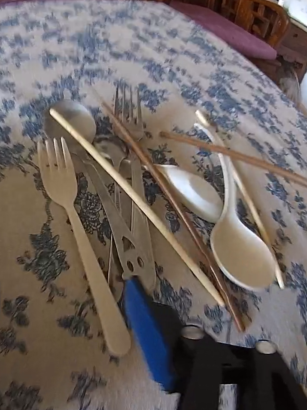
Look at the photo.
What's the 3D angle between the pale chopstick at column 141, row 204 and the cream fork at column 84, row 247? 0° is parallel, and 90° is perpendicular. 22 degrees
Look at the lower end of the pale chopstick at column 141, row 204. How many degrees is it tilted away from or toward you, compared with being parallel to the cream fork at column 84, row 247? 18 degrees away
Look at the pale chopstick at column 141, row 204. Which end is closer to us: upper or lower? lower
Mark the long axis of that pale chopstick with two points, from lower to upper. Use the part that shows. column 223, row 306 and column 50, row 109
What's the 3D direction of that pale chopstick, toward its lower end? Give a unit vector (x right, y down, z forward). [0.67, 0.74, -0.10]
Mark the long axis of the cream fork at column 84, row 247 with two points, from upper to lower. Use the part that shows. column 43, row 139 and column 124, row 354
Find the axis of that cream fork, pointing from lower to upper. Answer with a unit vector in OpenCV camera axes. [-0.45, -0.79, 0.42]
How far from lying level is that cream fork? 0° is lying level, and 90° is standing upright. 3 degrees
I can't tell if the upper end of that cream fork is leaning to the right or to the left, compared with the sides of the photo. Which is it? left
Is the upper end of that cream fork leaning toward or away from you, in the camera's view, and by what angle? 28 degrees away
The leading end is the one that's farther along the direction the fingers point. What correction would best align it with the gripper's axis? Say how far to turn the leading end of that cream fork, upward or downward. turn it 42 degrees down
